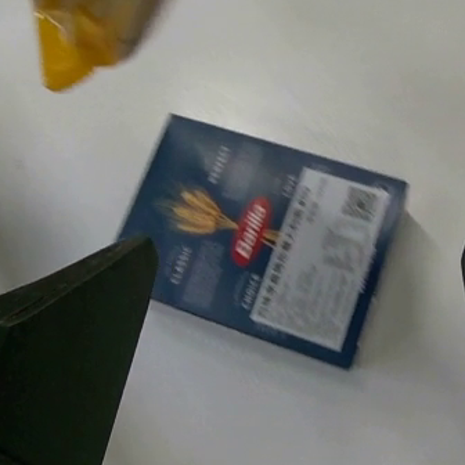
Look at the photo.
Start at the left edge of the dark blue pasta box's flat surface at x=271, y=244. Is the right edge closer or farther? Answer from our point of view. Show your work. Normal (right, down, forward): [-0.28, -0.19, -0.94]
Result: closer
